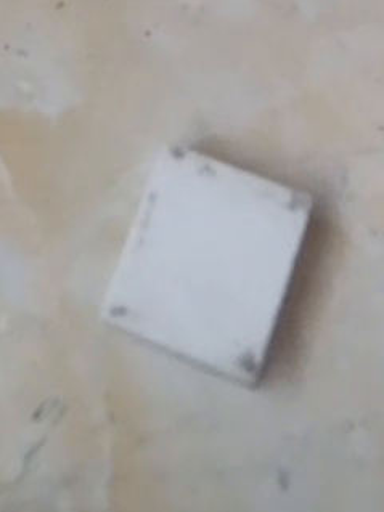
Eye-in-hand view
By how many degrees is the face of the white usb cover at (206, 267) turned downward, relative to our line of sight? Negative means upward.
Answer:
-9
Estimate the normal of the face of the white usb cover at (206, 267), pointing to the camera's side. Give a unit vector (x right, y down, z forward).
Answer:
(0.00, -0.17, -0.99)
